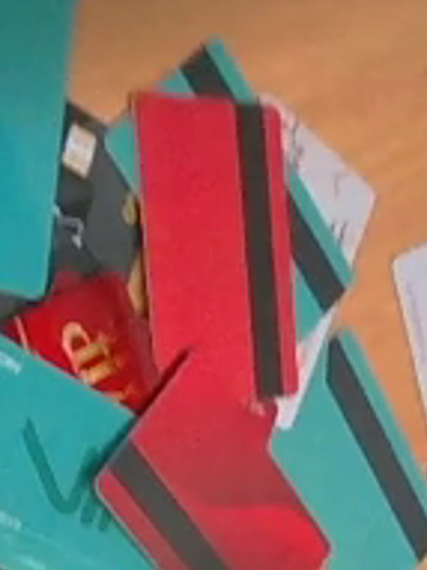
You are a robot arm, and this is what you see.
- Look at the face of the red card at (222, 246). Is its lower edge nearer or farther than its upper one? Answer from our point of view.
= nearer
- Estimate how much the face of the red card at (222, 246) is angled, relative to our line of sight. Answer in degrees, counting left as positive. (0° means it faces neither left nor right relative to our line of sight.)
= -40
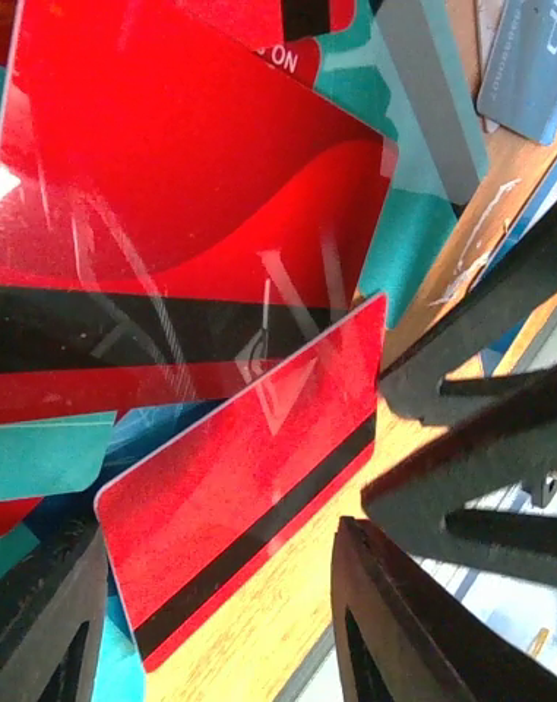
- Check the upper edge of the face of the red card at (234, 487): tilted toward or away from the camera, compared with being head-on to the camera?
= toward
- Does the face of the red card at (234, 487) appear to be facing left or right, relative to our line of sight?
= right
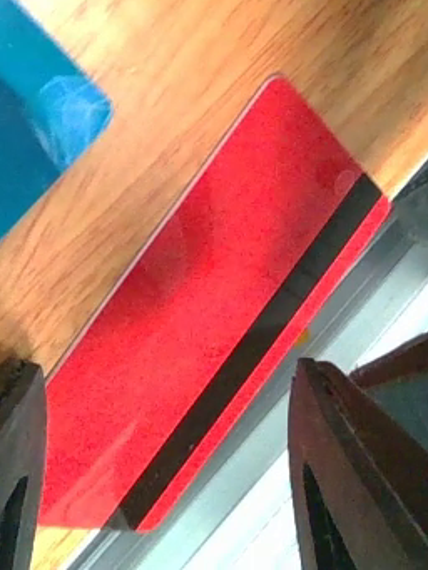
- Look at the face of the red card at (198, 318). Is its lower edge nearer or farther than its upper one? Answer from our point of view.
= farther
